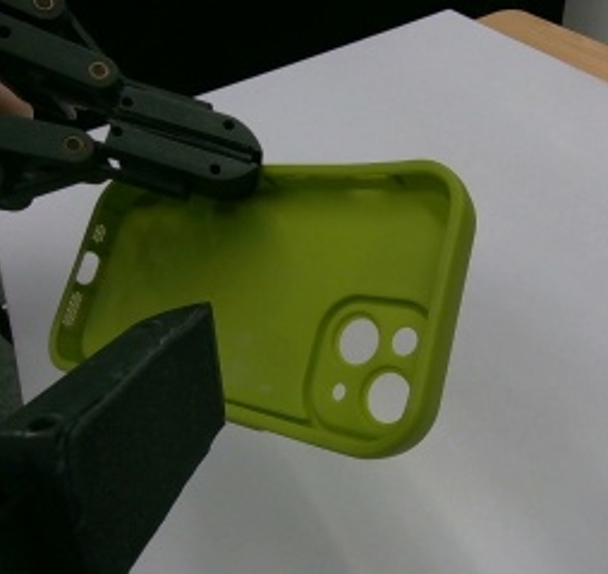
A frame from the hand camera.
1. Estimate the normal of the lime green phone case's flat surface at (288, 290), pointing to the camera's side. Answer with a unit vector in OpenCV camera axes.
(-0.61, -0.26, -0.75)
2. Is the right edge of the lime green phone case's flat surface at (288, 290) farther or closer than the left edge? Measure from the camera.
closer
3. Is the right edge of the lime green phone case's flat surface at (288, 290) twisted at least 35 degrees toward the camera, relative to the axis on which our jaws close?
no
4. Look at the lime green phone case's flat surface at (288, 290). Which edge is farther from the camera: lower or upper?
upper
